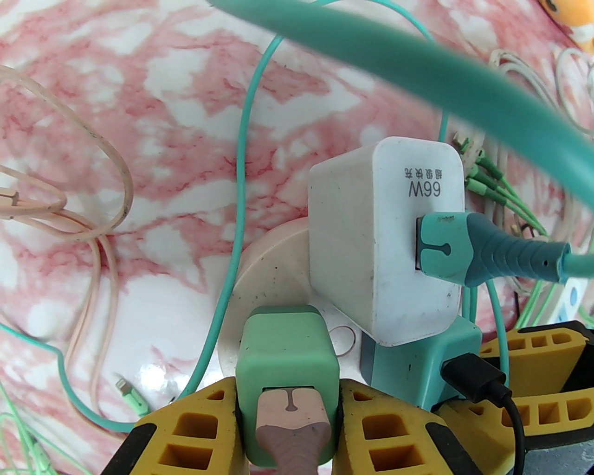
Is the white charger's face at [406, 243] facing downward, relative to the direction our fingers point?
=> no
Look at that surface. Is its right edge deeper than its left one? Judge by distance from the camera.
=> yes
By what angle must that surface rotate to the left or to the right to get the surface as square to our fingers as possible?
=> turn it 7° left
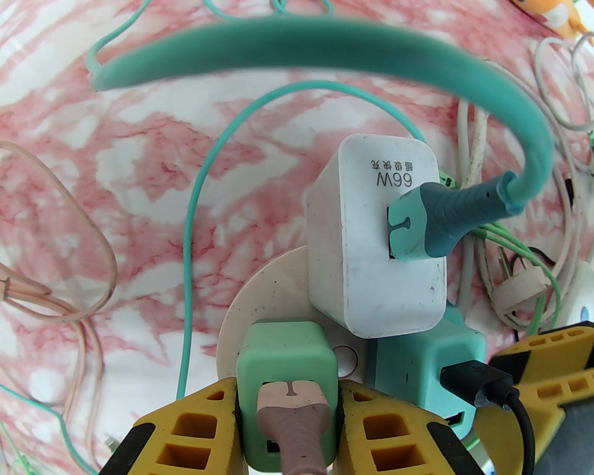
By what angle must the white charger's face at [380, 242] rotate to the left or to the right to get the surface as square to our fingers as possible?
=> turn it 3° left
